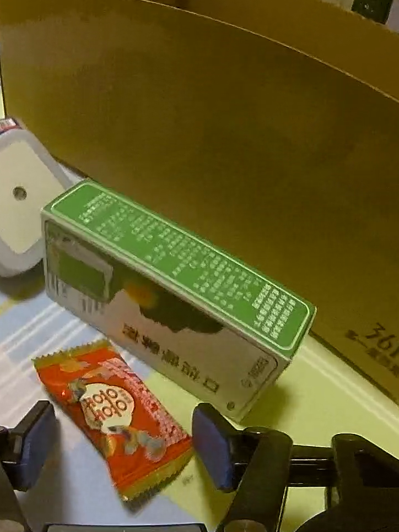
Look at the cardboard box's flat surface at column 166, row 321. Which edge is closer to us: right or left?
the right edge
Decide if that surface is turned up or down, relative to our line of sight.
down
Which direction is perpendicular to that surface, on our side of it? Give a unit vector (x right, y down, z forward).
[-0.47, 0.52, -0.71]
